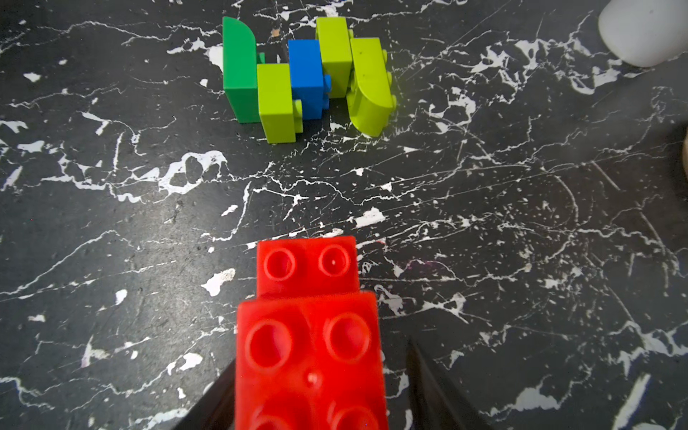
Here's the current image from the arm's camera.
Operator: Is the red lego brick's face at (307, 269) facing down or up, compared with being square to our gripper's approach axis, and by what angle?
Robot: up by 39°
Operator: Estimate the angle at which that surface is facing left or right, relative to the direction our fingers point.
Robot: right by 6°
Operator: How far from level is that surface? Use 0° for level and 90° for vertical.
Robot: 1°
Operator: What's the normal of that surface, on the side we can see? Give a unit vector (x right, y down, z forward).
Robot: x=0.12, y=-0.24, z=-0.96
